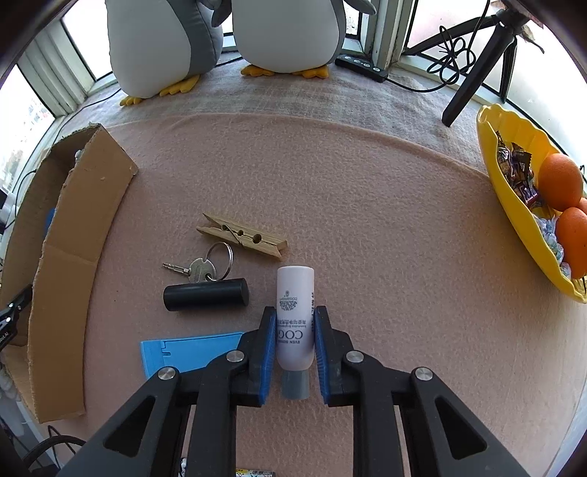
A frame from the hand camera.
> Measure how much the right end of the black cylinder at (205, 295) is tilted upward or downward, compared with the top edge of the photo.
6° up
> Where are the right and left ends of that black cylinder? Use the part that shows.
(248, 290) and (163, 299)
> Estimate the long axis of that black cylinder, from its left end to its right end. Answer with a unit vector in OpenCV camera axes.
[0.99, -0.14, 0.01]
